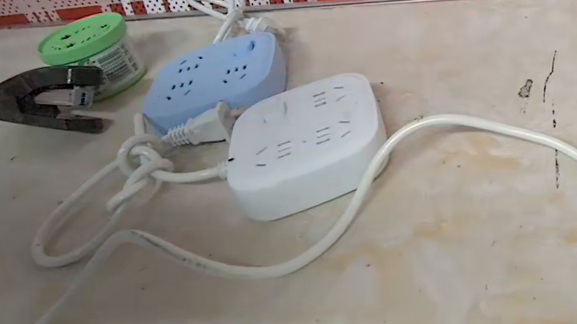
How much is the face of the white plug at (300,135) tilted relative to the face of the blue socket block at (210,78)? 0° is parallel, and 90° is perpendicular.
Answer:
2 degrees.
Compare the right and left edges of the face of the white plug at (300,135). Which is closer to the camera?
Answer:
The right edge.
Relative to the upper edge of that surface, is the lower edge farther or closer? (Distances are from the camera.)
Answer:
Closer.
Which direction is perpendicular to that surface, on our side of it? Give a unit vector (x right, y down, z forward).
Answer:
x=-0.37, y=-0.73, z=-0.57
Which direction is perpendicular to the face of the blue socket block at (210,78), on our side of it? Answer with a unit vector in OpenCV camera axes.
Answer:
x=-0.37, y=-0.71, z=-0.60
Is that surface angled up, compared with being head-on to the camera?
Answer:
Yes.
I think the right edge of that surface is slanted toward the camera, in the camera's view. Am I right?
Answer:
Yes.
